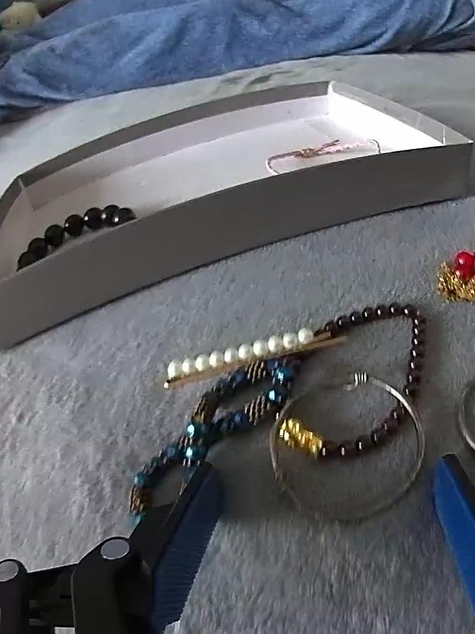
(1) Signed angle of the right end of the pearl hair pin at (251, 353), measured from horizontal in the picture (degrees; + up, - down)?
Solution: 15
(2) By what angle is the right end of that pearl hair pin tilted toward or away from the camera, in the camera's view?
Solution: toward the camera by 7 deg
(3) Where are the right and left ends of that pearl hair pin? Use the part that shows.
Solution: (341, 330) and (161, 377)
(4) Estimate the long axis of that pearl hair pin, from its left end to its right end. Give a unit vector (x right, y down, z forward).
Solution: [0.96, -0.25, -0.13]
